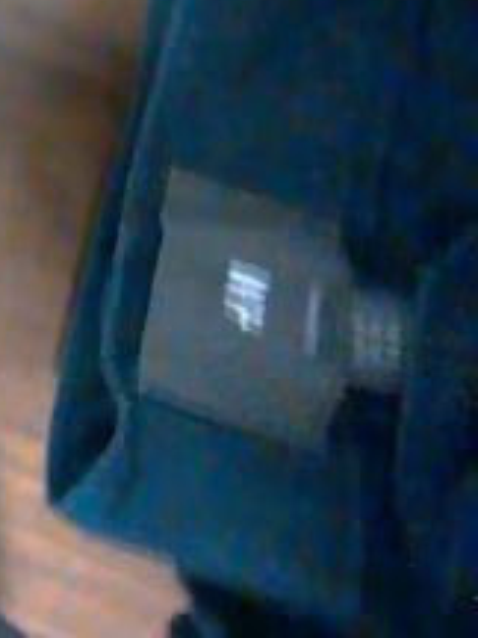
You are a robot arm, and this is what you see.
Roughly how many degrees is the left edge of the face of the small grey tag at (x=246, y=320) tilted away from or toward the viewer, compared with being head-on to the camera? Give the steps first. Normal (right, down, forward): [0.43, -0.08, -0.90]
Result: toward the viewer by 26°
